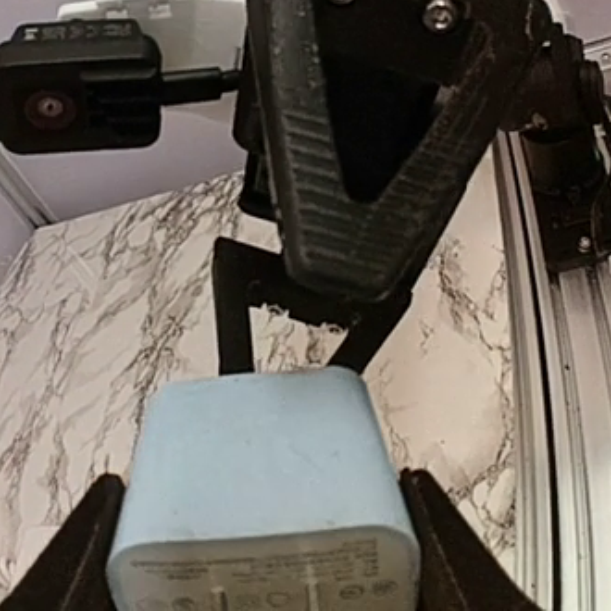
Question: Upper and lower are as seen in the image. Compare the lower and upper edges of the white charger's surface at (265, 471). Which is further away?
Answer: Upper.

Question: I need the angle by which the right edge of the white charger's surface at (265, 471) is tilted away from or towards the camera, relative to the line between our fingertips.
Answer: 4° towards.

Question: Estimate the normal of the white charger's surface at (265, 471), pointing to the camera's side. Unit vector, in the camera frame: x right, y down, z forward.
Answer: (-0.06, -0.90, -0.42)

